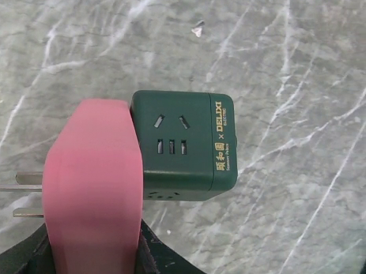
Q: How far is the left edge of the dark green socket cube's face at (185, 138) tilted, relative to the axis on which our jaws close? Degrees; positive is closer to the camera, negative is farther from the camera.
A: 4
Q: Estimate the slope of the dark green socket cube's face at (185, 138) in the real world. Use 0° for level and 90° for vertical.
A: 27 deg.
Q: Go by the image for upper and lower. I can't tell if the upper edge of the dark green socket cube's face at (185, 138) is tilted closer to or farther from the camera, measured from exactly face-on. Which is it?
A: Farther.
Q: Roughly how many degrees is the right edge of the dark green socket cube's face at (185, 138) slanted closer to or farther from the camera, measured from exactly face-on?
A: 17 deg farther.
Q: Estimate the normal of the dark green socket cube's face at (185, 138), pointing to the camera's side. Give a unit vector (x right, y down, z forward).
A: (0.27, -0.35, -0.90)
